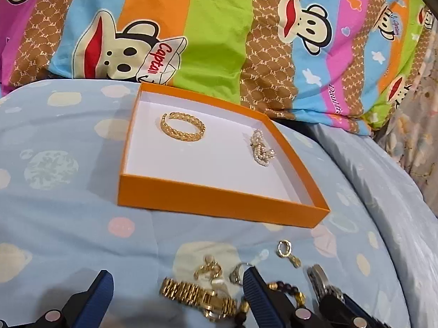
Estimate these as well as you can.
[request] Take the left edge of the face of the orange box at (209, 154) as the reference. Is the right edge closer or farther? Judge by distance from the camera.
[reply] farther
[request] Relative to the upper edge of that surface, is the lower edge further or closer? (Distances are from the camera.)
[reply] closer
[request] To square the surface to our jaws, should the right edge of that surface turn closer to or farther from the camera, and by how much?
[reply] turn it 14° closer to the camera
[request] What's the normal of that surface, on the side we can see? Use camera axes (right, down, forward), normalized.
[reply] (0.38, -0.74, -0.56)
